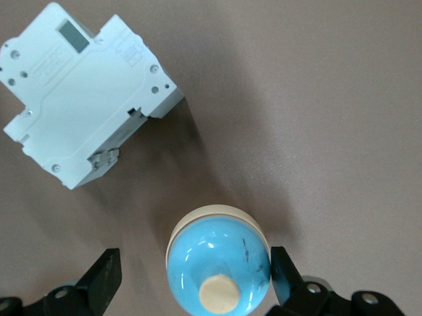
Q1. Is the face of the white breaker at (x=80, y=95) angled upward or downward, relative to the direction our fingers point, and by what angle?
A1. 0°.

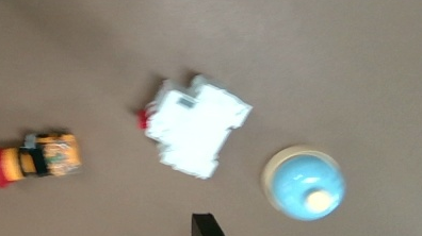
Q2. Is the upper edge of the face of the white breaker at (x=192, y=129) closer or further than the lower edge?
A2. Closer.

